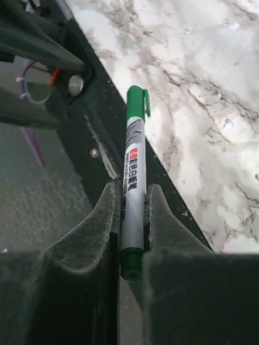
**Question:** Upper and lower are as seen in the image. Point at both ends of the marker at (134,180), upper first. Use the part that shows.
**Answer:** (137,86) and (131,280)

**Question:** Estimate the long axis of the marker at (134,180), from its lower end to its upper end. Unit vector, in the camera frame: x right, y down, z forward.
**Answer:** x=0.03, y=-0.63, z=0.78

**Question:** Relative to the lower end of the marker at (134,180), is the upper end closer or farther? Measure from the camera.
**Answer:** Farther.

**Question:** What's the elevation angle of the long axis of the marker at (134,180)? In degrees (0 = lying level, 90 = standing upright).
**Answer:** 37°.

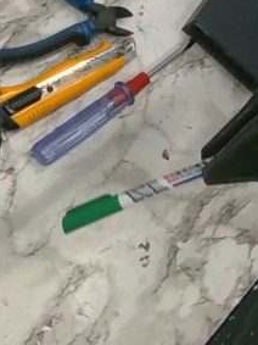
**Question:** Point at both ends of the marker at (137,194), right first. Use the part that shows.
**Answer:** (209,166) and (61,224)

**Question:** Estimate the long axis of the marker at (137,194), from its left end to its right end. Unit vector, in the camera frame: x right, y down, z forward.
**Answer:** x=0.91, y=-0.35, z=-0.23

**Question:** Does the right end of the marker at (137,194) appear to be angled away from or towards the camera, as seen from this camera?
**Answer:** Towards.

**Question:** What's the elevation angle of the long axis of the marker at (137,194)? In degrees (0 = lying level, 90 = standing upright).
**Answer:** 38°.

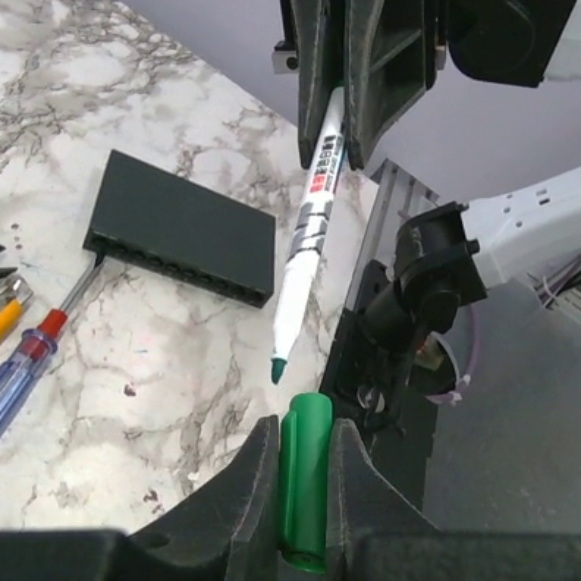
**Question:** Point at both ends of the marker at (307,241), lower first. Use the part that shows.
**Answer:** (273,383) and (344,88)

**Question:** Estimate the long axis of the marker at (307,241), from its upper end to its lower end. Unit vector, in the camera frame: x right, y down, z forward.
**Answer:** x=-0.20, y=0.78, z=-0.60

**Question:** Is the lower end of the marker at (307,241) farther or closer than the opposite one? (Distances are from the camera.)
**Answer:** Closer.

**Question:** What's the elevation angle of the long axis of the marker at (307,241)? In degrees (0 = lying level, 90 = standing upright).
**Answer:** 9°.

